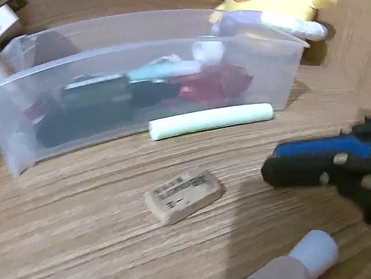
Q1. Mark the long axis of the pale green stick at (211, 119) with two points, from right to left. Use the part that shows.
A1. (274, 110) and (149, 132)

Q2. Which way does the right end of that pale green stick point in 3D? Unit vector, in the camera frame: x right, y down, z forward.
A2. [0.93, -0.20, 0.31]

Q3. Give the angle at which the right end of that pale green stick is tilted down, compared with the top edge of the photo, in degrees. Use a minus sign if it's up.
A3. -10

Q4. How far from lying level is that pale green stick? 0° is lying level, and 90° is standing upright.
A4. 0 degrees

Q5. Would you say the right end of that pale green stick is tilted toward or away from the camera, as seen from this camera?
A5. Away from the camera

